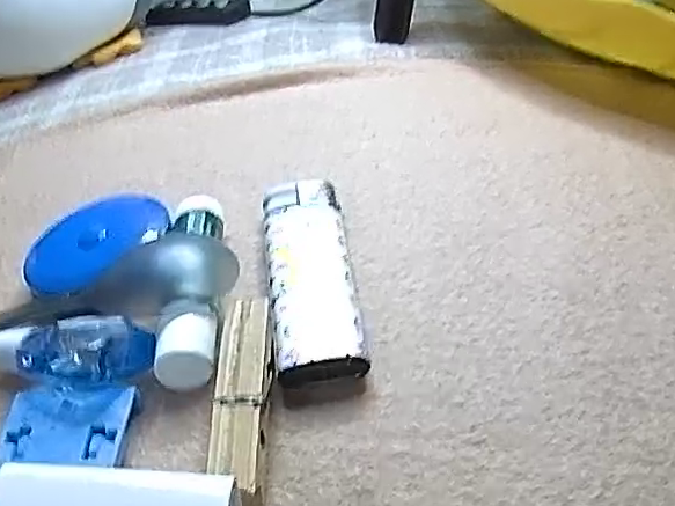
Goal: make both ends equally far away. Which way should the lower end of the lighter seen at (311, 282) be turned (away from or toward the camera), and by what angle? turn it 52° away from the camera
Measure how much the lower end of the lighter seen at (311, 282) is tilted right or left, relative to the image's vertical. 7° right
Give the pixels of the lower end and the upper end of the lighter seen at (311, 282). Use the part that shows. (324, 385) and (299, 180)
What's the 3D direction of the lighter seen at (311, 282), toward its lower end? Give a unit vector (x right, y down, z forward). (0.10, 0.60, -0.79)
